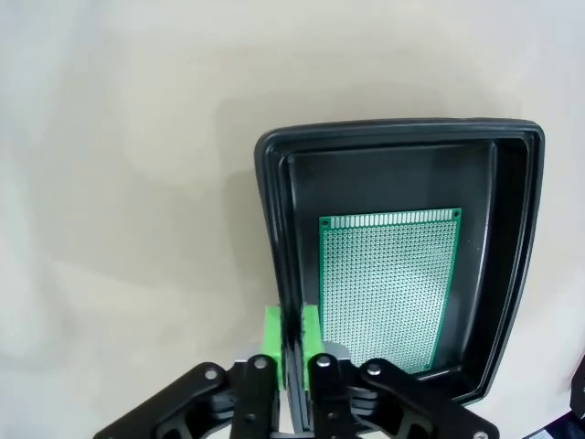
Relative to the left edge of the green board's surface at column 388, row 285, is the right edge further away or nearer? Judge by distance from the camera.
further away

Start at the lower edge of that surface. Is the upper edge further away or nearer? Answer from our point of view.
nearer

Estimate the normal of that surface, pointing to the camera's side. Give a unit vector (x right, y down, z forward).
x=0.08, y=0.33, z=-0.94

